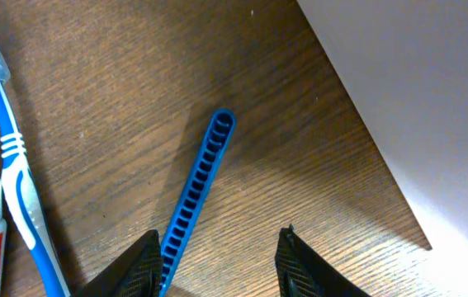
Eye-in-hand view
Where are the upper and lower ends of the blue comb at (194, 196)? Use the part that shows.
(228, 110) and (155, 294)

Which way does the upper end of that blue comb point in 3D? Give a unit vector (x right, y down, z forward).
x=0.37, y=-0.93, z=-0.06

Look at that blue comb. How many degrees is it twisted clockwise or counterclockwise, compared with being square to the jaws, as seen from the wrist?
CW by 22 degrees

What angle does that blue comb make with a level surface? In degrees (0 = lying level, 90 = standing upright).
3 degrees

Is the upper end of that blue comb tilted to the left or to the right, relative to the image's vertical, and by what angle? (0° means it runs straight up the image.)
right by 21 degrees

